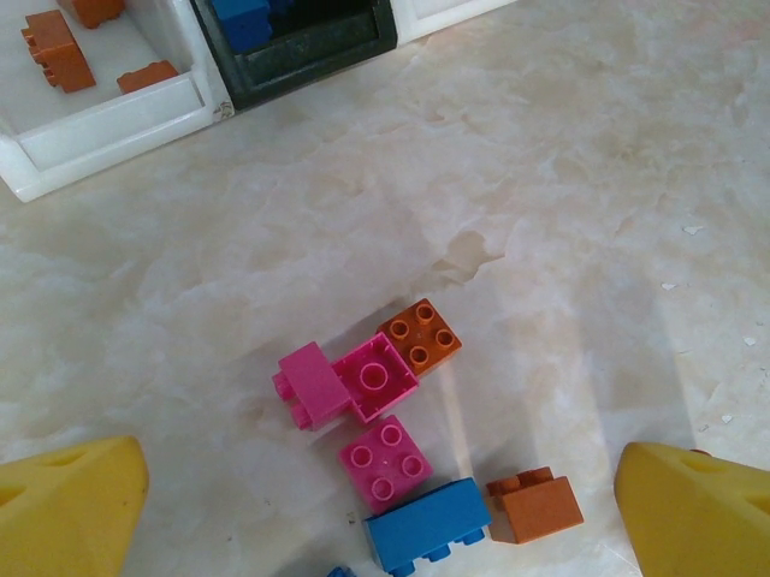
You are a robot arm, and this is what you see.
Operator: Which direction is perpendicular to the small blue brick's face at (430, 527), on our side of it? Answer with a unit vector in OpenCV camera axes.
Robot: [0.13, -0.43, -0.89]
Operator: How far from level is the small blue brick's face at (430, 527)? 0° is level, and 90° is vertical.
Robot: 0°
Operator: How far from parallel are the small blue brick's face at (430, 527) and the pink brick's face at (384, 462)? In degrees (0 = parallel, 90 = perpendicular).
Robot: 2°
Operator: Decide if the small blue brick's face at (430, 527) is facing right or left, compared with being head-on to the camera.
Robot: Right
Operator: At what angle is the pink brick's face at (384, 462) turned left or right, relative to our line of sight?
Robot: Right by 8°
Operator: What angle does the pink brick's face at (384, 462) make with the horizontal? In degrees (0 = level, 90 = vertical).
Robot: 2°
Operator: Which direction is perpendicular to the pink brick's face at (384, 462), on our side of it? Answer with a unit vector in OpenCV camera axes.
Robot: [0.14, -0.40, -0.90]
